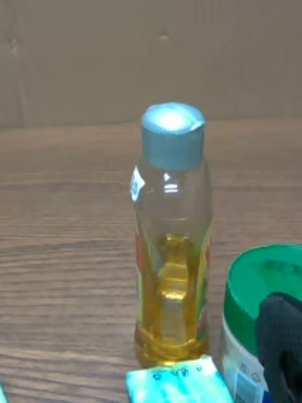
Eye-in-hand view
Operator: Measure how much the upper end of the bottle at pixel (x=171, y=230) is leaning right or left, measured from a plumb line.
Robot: Left by 2°
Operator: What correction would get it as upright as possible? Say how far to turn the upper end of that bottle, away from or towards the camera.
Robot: Turn it towards the camera by 4°
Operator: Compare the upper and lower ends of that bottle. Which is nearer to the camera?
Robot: Upper
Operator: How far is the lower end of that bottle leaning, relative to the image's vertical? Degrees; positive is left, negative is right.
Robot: -2
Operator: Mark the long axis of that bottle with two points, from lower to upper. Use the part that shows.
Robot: (x=176, y=370) and (x=167, y=103)
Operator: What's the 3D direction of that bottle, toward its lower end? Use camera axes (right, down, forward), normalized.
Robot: (0.03, 0.88, 0.48)
